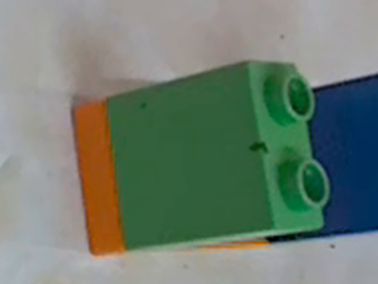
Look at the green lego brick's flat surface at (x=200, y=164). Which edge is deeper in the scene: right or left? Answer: left
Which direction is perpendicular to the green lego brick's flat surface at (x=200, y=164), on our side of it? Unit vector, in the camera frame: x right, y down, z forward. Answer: (-0.65, 0.05, -0.76)
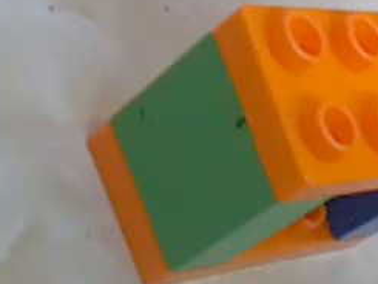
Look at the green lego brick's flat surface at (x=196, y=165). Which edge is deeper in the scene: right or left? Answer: left
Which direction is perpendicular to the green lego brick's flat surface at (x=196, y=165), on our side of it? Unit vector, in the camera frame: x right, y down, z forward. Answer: (-0.79, 0.11, -0.60)
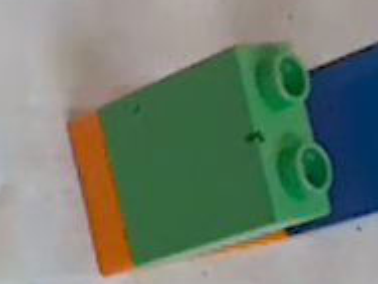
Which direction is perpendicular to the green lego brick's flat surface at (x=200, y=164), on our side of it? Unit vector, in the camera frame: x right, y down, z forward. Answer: (-0.70, 0.10, -0.71)
